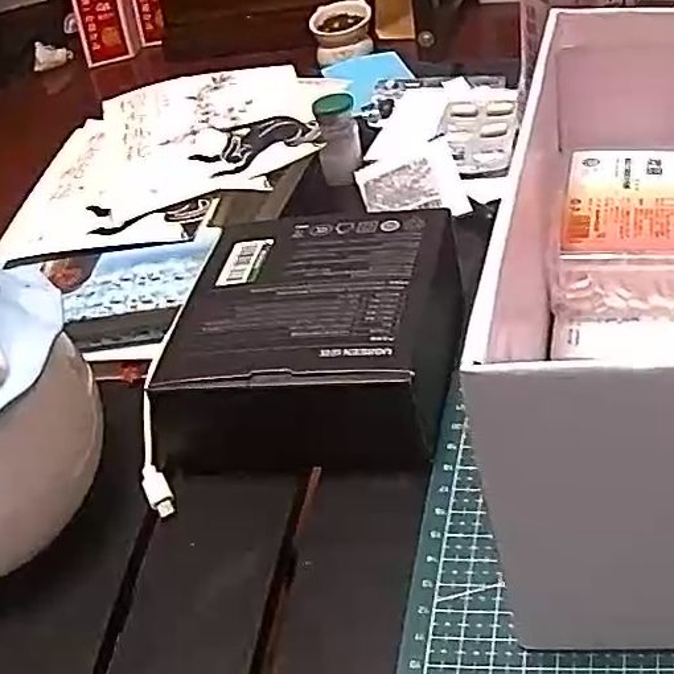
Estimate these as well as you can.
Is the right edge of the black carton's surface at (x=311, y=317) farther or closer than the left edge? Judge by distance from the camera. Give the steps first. Normal (right, down, forward): [-0.22, -0.76, -0.61]
Result: Closer
